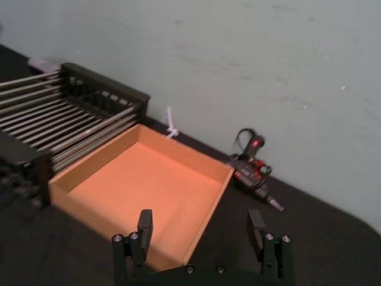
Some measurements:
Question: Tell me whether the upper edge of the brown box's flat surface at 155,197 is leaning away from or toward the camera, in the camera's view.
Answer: Away from the camera

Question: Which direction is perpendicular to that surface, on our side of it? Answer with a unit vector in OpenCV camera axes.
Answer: x=0.23, y=-0.81, z=-0.55

